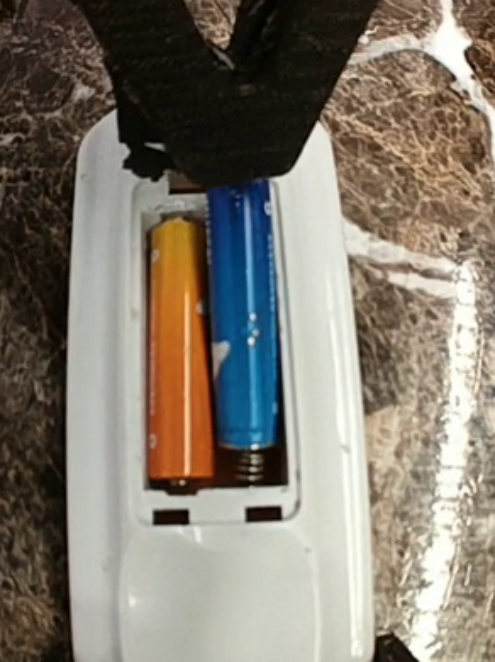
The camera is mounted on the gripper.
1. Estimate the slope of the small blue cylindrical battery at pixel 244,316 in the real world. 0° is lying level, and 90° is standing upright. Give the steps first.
Ends: lower 249,449; upper 238,183
Axis, upper to lower (right, down, forward): [0.04, 0.99, -0.16]
Up: [0.04, -0.28, -0.96]
Result: 7°.
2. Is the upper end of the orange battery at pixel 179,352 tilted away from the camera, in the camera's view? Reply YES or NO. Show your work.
Ends: upper 176,219; lower 183,484
Axis, lower to upper (right, down, forward): [-0.05, -0.96, 0.29]
Result: YES
